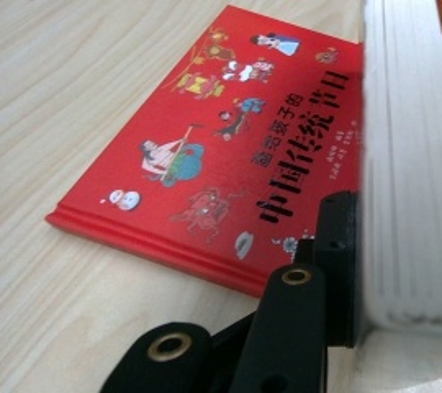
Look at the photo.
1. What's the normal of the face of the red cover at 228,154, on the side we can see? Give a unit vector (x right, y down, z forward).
[-0.16, -0.49, -0.85]
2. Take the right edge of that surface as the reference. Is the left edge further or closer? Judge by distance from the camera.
Further
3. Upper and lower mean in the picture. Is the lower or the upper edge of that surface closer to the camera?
Lower
